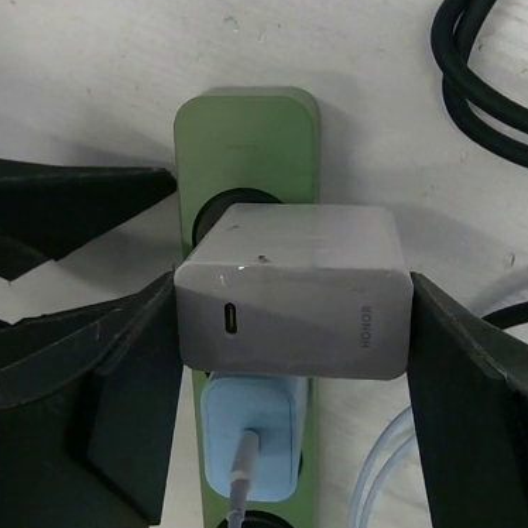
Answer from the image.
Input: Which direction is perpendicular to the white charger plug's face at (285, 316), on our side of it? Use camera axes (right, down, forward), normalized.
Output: (-0.17, 0.31, -0.94)
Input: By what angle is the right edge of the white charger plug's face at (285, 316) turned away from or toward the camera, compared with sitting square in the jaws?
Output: 6 deg toward
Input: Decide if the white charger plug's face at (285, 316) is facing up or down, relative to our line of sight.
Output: down
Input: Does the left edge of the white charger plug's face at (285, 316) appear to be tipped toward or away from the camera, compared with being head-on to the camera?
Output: away
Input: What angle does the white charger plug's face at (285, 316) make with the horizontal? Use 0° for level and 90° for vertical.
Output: 9 deg
